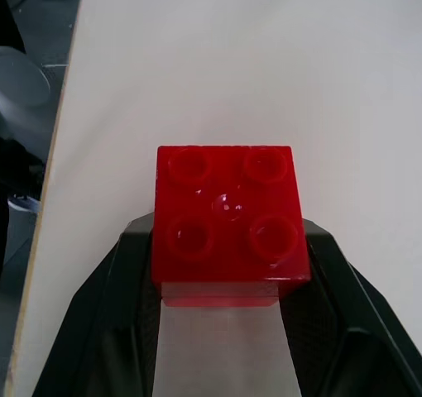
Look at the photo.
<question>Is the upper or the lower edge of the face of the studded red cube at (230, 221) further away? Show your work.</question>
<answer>Normal (right, down, forward): [0.04, -0.42, -0.91]
Result: Upper</answer>
